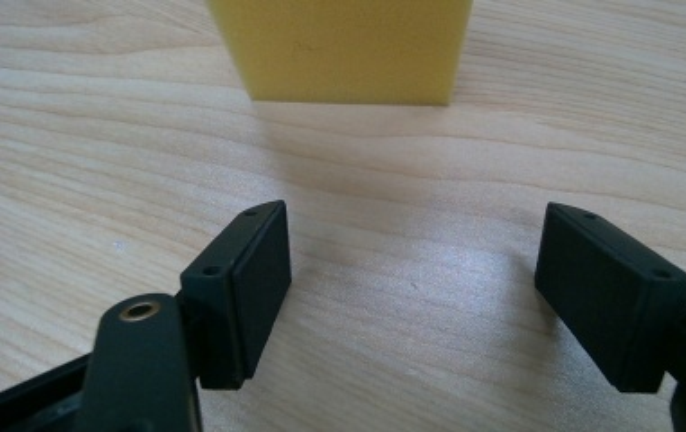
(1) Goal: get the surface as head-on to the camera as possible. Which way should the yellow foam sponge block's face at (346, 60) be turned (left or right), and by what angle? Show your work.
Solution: Normal (right, down, forward): [-0.08, 0.92, -0.37]
Result: Turn it right by 7°.
